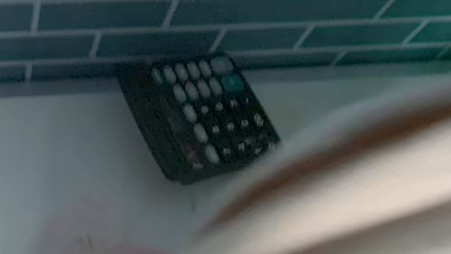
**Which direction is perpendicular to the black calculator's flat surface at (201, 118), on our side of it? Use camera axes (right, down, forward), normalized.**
(0.45, -0.48, -0.75)

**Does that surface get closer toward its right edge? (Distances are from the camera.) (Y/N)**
N

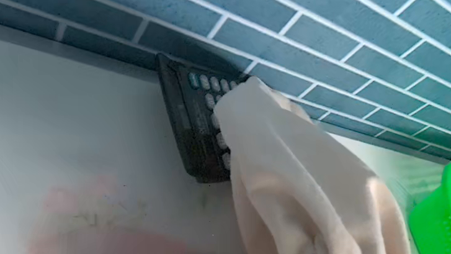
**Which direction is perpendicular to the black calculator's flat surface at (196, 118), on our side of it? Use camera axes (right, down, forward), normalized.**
(0.57, -0.42, -0.71)

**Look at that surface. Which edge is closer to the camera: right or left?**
left

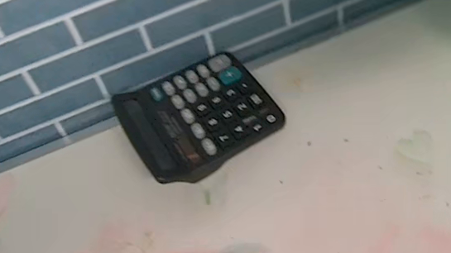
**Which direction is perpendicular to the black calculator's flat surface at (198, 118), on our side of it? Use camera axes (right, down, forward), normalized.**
(-0.07, -0.55, -0.83)

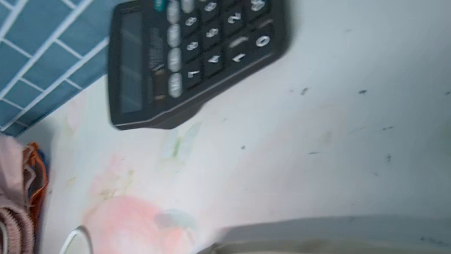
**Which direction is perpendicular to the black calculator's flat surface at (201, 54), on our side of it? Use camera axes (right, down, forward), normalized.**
(-0.46, -0.45, -0.77)

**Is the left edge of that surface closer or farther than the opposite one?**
farther

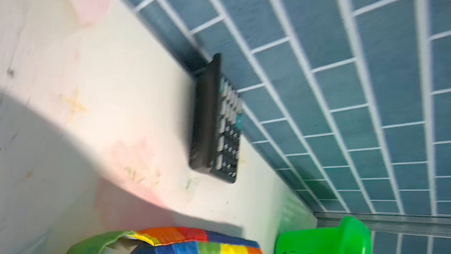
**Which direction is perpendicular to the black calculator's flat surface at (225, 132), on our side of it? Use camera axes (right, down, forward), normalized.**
(0.95, -0.04, -0.32)

